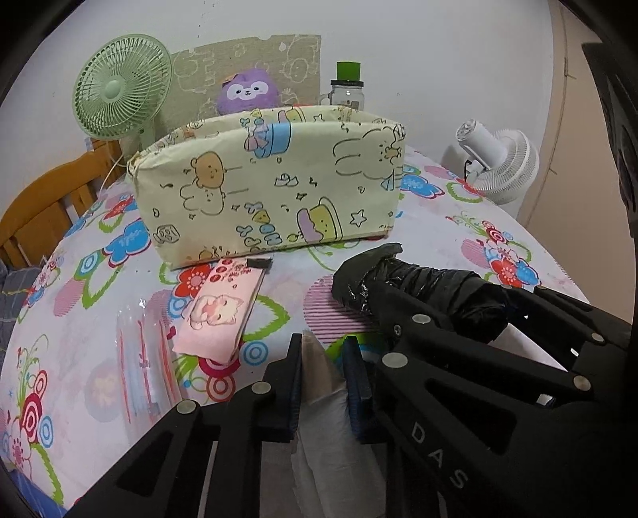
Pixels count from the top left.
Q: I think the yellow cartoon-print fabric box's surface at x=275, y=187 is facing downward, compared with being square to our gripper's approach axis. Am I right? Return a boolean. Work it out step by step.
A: Normal (right, down, forward): [0.25, 0.65, -0.72]
Fingers: [0.00, -0.19, 0.98]
Result: true
